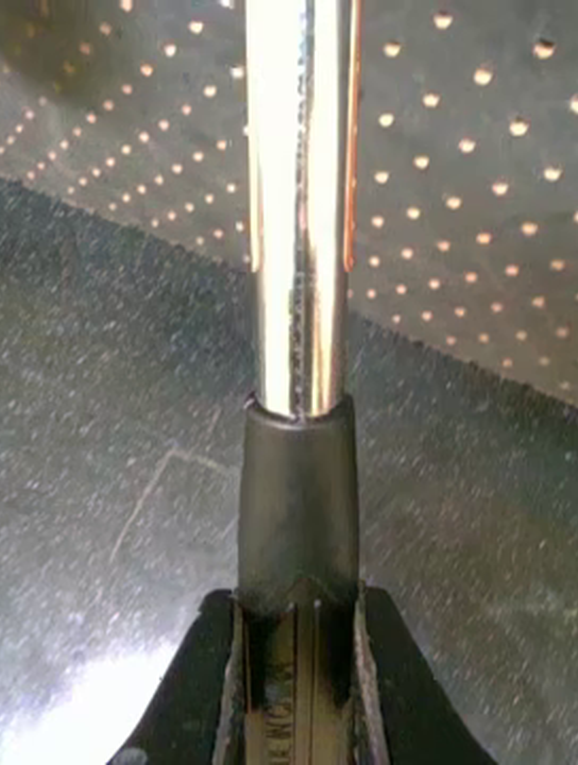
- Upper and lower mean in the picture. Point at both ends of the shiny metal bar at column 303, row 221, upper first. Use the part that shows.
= column 304, row 0 and column 303, row 417
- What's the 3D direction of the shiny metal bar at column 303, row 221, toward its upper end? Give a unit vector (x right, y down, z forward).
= [-0.01, -0.87, -0.49]
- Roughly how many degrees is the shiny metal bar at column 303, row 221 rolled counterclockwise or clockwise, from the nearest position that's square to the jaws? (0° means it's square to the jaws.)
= 1° counterclockwise
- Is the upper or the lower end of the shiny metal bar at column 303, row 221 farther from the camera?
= the lower end
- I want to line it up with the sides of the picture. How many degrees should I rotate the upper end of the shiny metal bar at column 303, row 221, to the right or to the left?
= 0°
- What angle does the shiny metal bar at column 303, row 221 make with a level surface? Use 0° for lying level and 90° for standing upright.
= 49°
